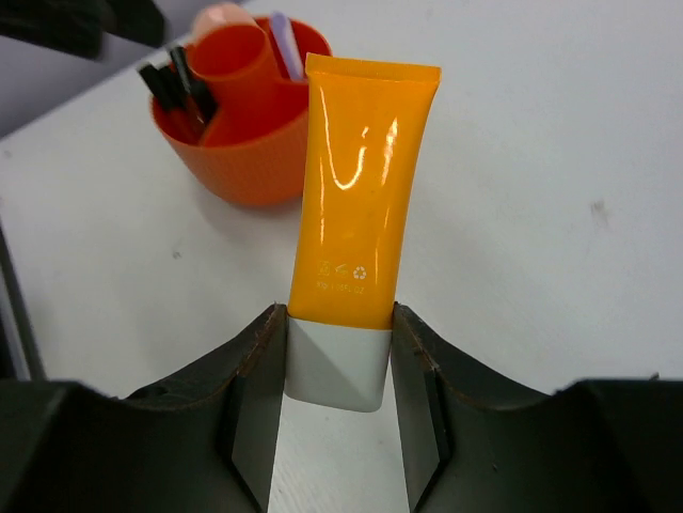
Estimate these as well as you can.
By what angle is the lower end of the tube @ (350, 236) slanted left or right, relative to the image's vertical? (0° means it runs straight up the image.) Left by 7 degrees
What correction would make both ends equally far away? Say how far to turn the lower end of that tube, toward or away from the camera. Turn it away from the camera by 7 degrees
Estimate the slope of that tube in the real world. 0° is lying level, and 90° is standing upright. 23 degrees
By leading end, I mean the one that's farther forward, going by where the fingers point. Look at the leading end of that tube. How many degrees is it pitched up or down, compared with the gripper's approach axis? Up by 38 degrees
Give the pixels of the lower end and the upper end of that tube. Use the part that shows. (330, 407) and (371, 59)
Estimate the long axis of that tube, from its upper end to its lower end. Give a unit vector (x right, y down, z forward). [-0.12, 0.99, -0.05]
